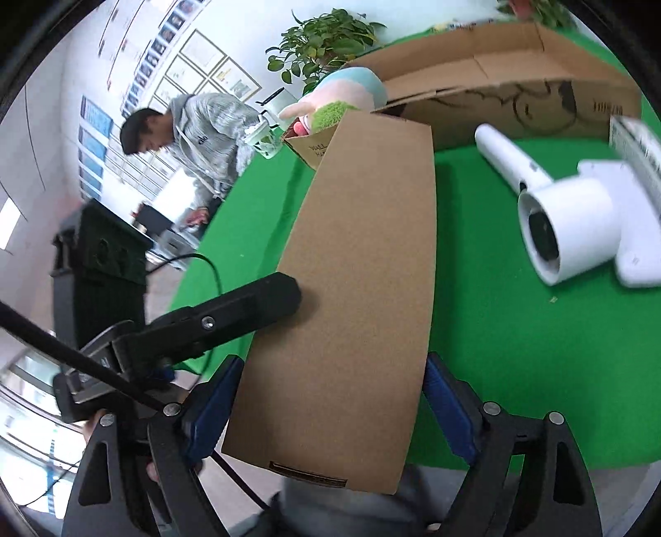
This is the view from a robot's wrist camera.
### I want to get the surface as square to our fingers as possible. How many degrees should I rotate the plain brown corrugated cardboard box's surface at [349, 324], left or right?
Turn it right by 1°.

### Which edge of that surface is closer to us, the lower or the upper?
The lower edge.

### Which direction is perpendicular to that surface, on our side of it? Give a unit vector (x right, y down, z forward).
x=-0.01, y=-0.47, z=-0.88

